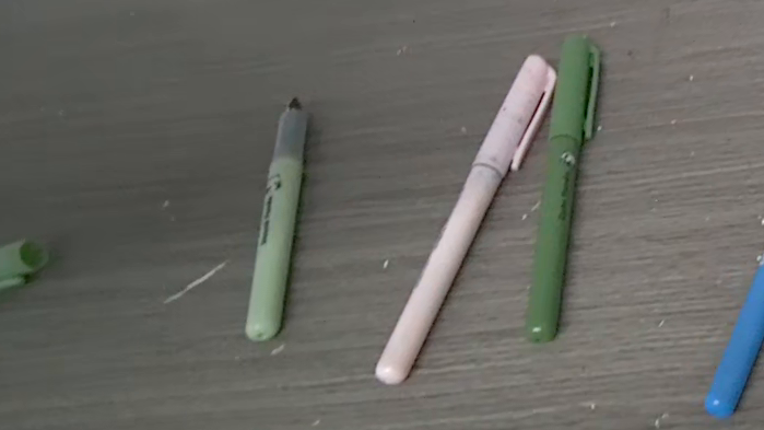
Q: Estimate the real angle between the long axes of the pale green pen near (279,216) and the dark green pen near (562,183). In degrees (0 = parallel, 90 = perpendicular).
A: 15 deg.
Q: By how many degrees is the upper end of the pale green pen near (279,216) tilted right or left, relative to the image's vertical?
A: 8 deg right.
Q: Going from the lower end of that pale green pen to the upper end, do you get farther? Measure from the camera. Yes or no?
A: Yes.
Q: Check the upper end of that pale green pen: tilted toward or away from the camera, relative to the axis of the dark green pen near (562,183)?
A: Away.
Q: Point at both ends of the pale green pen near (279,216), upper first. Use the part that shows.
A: (296,99) and (261,341)
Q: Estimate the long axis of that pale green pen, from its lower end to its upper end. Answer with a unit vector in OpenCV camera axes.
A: [-0.01, -0.76, 0.65]
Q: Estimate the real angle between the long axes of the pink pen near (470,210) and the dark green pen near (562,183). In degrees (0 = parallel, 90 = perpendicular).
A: 16 deg.
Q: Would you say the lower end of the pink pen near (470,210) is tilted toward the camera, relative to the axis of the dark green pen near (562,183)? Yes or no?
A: No.
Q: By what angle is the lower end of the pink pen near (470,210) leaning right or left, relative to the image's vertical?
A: 27 deg left.
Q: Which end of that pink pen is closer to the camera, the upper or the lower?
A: Lower.
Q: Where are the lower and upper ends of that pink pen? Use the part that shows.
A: (382,382) and (547,61)
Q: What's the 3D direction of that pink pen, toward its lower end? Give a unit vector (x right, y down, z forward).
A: [-0.43, 0.83, -0.35]
